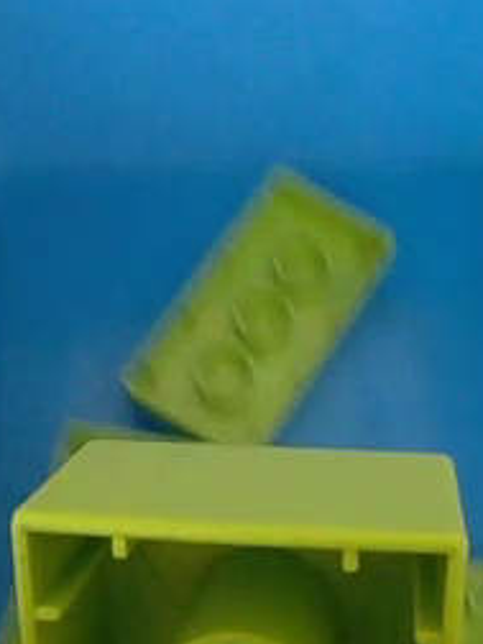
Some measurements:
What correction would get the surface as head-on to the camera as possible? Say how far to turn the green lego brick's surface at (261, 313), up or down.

turn it down by 23°

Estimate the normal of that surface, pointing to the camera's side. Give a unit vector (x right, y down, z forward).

[0.10, -0.37, -0.92]

